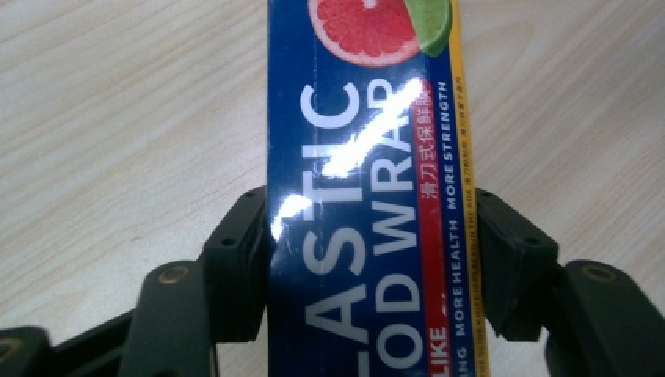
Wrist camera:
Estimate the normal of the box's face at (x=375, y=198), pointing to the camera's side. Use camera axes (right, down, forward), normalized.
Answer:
x=0.03, y=-0.13, z=-0.99
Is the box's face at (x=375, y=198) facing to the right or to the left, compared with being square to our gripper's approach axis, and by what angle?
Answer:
2° to the right
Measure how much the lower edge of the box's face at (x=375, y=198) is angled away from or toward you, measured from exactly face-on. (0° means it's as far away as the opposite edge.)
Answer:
6° toward me
